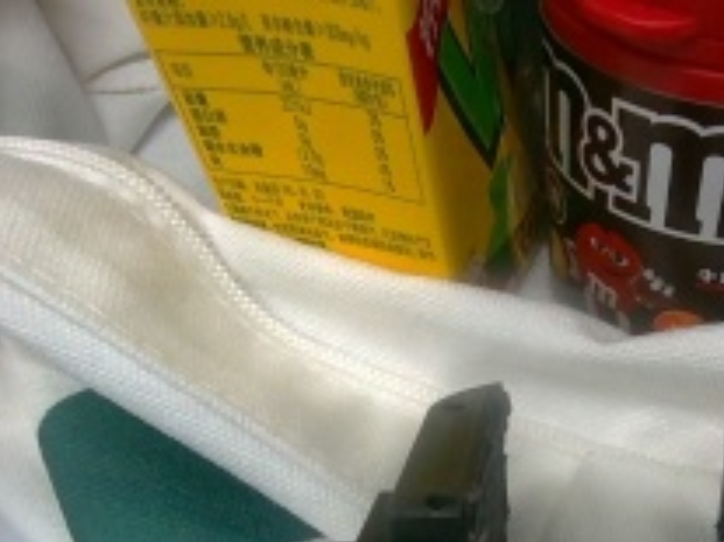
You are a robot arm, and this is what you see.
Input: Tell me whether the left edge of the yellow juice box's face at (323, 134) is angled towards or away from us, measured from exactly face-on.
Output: Away
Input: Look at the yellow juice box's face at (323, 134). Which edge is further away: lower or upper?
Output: Lower
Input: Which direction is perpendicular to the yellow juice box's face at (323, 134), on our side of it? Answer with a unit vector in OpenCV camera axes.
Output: (-0.41, 0.63, -0.66)
